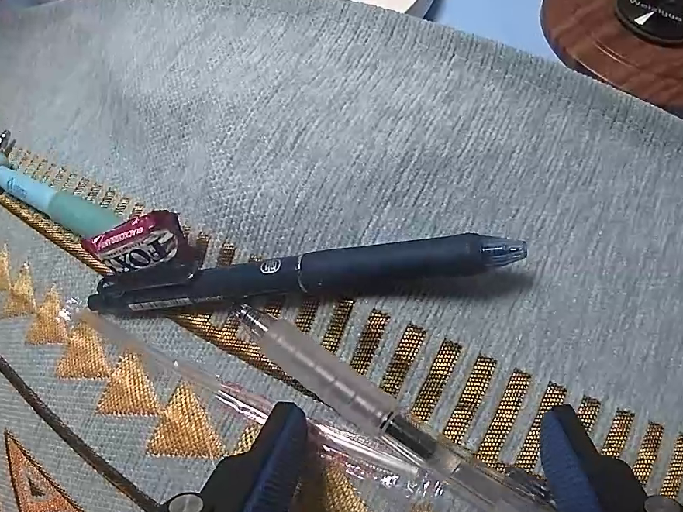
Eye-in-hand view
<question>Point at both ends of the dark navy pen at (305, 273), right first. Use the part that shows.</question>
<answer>(526, 247) and (87, 305)</answer>
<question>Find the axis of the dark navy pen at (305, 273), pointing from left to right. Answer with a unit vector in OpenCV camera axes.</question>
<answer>x=0.95, y=-0.12, z=-0.28</answer>
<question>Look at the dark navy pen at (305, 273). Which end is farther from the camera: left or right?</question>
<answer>the left end</answer>
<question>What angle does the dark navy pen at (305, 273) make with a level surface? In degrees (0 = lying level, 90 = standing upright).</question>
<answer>4 deg</answer>
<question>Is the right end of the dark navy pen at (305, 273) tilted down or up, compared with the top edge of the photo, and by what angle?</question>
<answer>up by 7 deg</answer>
